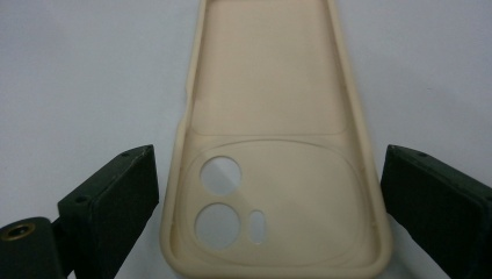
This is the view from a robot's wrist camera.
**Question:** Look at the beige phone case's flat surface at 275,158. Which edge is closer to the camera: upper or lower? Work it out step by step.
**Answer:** Normal (right, down, forward): [-0.07, -0.44, -0.89]
Result: lower

